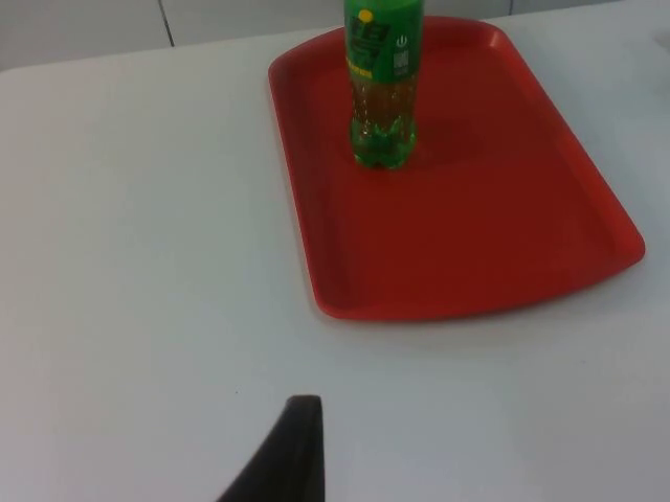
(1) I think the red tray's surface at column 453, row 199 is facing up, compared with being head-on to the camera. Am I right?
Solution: Yes
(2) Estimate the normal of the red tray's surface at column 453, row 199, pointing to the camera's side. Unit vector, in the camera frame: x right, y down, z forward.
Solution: [-0.05, -0.65, -0.76]
